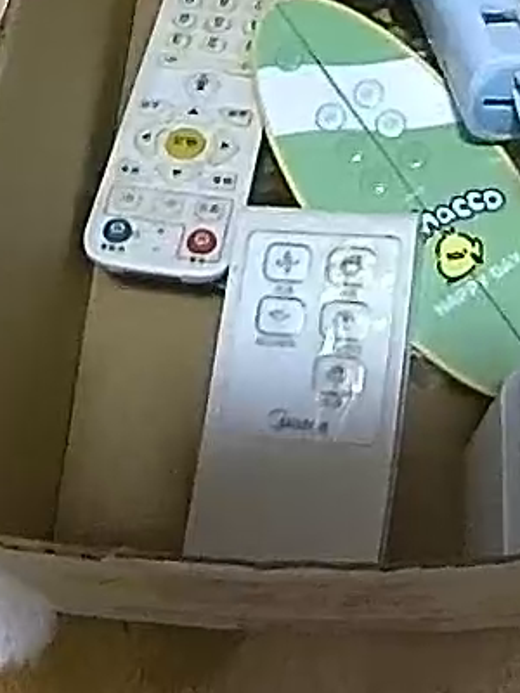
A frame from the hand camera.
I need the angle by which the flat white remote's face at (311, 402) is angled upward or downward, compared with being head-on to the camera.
Upward by 6°.
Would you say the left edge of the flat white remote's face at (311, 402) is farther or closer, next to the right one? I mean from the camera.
Farther.
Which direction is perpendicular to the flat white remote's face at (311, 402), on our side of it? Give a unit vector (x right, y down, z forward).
(-0.20, -0.16, -0.97)
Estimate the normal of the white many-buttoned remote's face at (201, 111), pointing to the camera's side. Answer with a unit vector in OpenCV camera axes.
(-0.06, -0.47, -0.88)
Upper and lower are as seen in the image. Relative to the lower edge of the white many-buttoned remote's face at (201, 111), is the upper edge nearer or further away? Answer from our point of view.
Further away.
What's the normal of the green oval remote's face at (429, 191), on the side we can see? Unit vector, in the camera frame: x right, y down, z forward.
(-0.17, -0.22, -0.96)
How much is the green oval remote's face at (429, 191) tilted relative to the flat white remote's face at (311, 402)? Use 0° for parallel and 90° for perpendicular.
3°.
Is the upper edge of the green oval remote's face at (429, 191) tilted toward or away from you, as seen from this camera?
Away from me.
